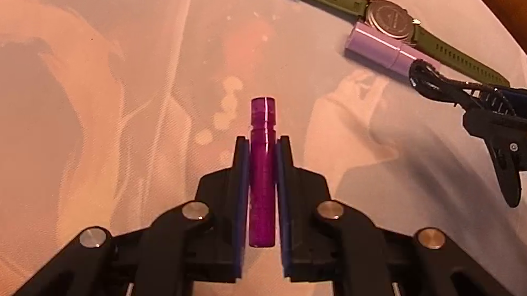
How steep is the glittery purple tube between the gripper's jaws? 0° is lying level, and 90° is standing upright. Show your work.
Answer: Ends: lower (x=262, y=246); upper (x=263, y=97)
Axis, upper to lower (right, down, forward): (0.00, 0.95, -0.32)
Up: (0.14, -0.27, -0.95)
Result: 3°.
